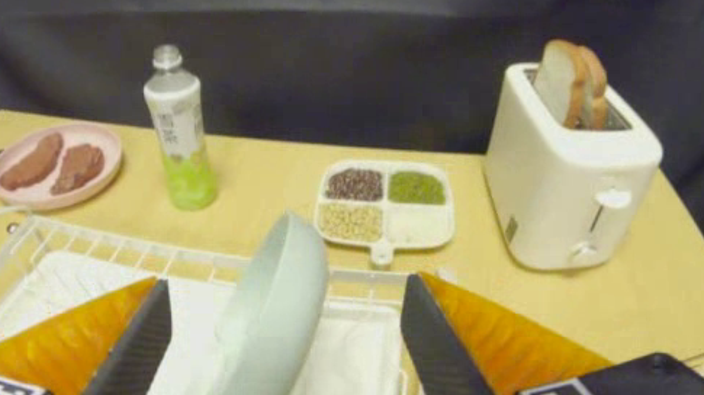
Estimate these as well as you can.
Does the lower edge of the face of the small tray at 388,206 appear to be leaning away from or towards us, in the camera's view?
towards
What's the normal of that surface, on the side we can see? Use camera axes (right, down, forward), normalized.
x=0.06, y=-0.77, z=-0.63
